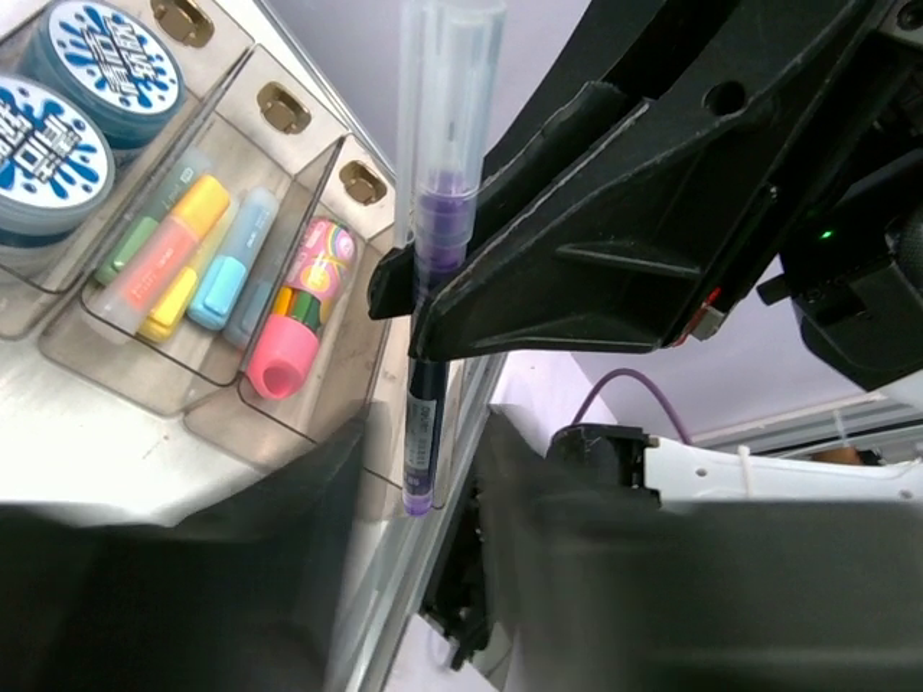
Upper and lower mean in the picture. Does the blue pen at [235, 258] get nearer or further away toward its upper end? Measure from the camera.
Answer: further away
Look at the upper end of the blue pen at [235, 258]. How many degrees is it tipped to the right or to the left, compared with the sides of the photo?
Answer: right by 26 degrees
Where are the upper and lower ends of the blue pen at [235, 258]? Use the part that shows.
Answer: [268, 190] and [202, 326]
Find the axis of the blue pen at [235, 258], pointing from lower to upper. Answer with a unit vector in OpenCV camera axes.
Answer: x=0.07, y=-0.77, z=0.64
